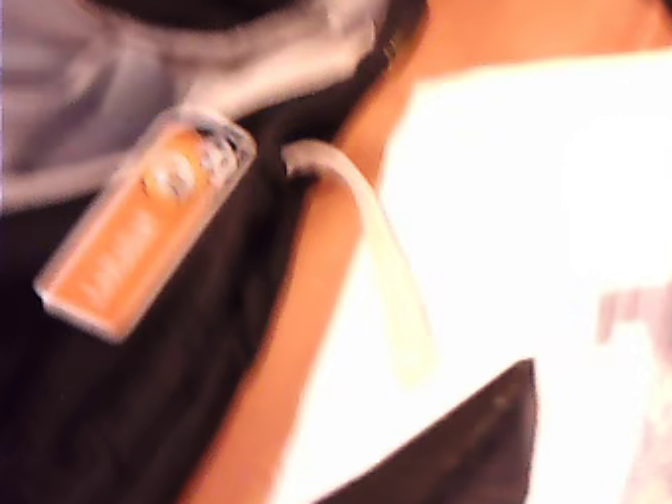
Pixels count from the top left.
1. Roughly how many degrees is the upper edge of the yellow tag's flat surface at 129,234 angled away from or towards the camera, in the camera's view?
7 deg away
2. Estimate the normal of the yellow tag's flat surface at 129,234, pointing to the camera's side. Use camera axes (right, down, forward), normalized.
[0.07, -0.10, -0.99]
